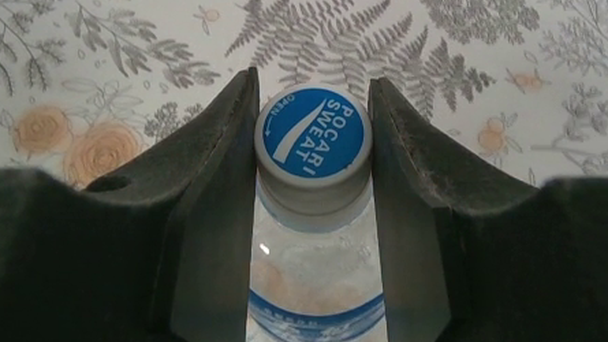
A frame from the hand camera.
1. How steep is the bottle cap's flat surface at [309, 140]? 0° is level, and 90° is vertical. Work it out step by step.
Normal (right, down, forward): [-0.02, -0.40, -0.92]
Up: [-0.03, -0.29, -0.96]
Result: 7°
